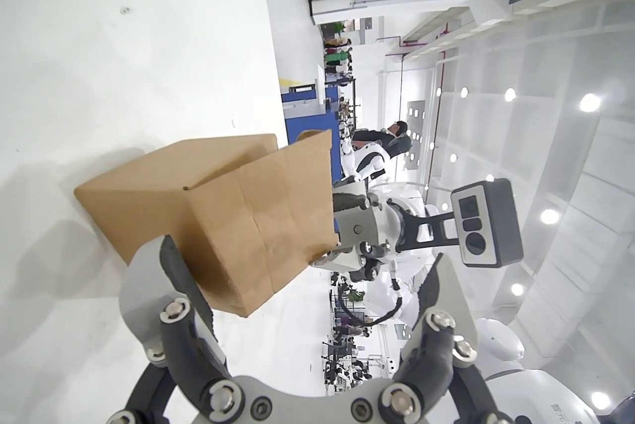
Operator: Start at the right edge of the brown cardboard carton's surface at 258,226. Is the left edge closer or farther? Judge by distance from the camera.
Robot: Closer.
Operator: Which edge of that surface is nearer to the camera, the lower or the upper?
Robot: Upper.
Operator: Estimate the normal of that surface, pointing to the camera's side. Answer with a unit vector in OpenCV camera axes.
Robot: (0.76, 0.17, -0.62)
